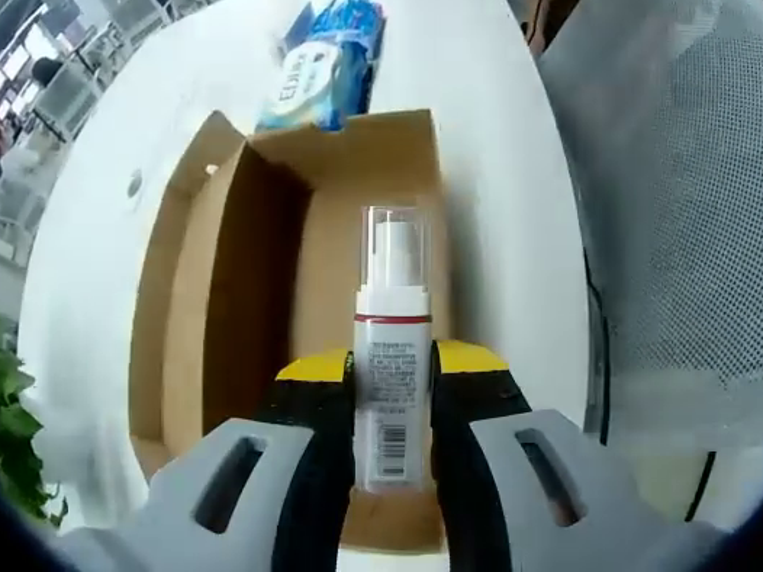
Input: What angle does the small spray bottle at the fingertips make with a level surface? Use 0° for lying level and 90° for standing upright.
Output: 10 degrees.
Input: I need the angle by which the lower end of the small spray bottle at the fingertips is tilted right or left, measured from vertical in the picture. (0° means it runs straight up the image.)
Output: 1 degree left.
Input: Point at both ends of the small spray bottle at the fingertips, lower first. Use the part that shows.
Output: (389, 492) and (396, 207)
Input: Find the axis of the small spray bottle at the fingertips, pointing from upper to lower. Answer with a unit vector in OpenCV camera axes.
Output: [-0.02, 1.00, -0.04]
